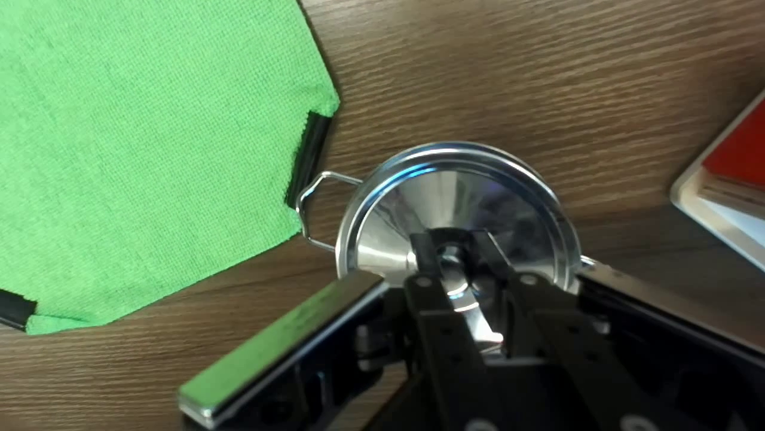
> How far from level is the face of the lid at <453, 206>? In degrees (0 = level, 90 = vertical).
3°
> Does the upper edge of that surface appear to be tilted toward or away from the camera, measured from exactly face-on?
Toward
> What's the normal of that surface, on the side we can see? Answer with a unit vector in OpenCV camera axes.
(-0.19, 0.24, -0.95)
